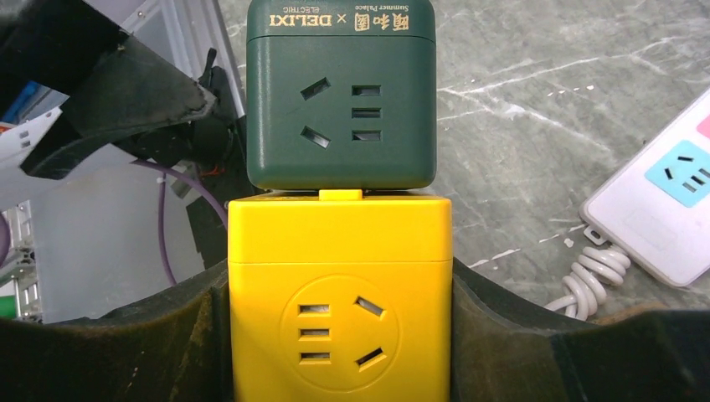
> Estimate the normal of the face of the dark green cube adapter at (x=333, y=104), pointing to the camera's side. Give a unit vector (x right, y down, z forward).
(-0.01, 0.00, -1.00)
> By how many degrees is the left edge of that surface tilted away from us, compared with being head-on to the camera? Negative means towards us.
4
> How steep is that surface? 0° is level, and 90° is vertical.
26°
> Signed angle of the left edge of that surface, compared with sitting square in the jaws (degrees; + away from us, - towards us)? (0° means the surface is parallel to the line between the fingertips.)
-1
